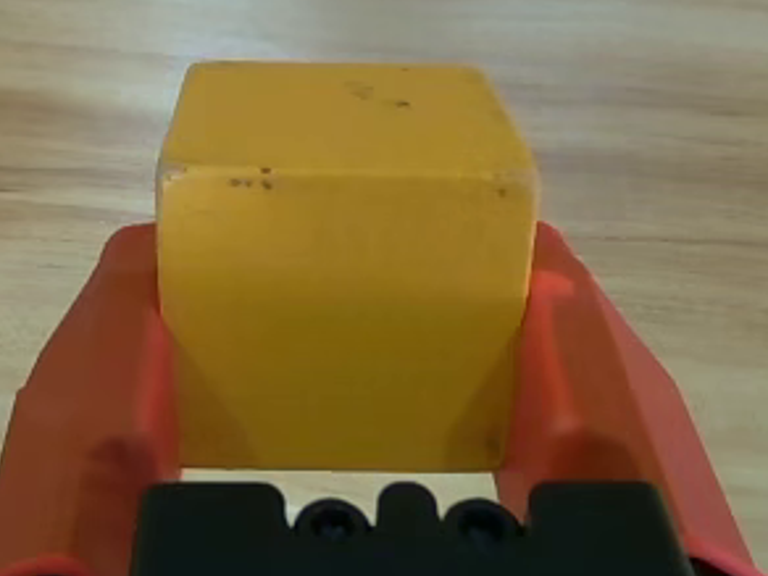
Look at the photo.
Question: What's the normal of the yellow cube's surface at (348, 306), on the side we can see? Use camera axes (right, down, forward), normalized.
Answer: [0.07, 0.49, -0.87]

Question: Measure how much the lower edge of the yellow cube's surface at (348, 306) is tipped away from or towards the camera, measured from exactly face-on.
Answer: Away from the camera by 30°.

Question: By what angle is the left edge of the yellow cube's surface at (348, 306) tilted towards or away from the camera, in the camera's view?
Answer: Towards the camera by 3°.

